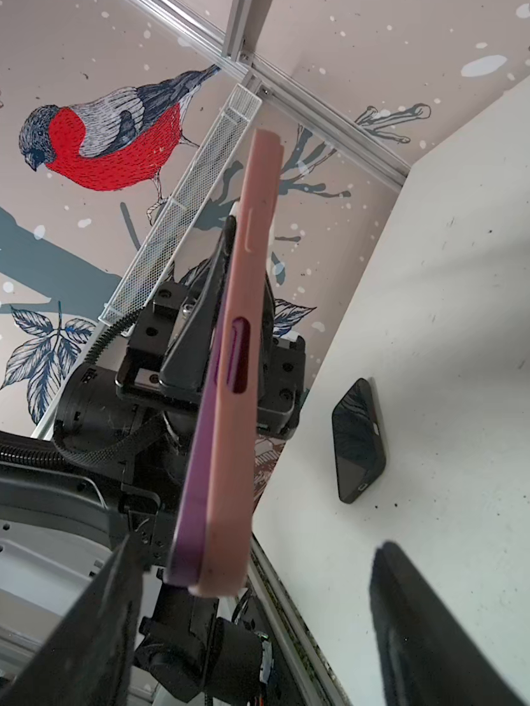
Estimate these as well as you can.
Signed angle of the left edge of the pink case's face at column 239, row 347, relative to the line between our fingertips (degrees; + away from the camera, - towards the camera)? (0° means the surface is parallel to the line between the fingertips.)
-16
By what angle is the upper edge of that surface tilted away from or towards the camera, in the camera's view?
Away from the camera by 26°
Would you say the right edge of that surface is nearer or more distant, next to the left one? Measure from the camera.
More distant
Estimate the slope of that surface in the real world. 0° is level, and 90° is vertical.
83°
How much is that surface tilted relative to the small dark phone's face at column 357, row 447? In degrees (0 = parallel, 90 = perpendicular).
82°
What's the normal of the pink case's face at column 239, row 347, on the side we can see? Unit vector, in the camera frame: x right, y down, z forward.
[0.30, -0.41, -0.86]
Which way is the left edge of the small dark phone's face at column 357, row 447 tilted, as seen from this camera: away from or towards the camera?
Away from the camera
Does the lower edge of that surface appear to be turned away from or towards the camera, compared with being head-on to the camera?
Towards the camera
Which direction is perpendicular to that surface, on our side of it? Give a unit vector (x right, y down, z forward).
[-0.86, -0.46, -0.24]
